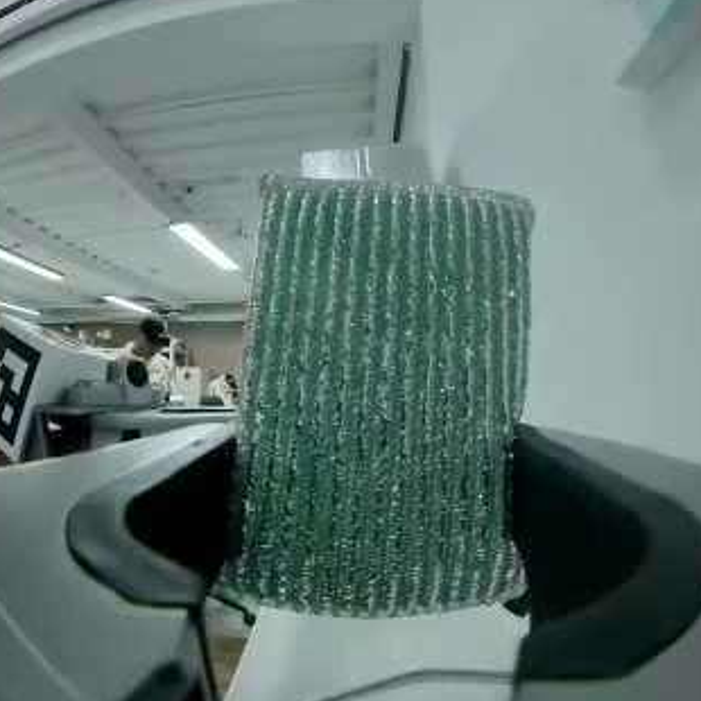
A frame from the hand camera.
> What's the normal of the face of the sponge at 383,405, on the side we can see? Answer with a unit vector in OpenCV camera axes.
(-0.04, -0.01, -1.00)
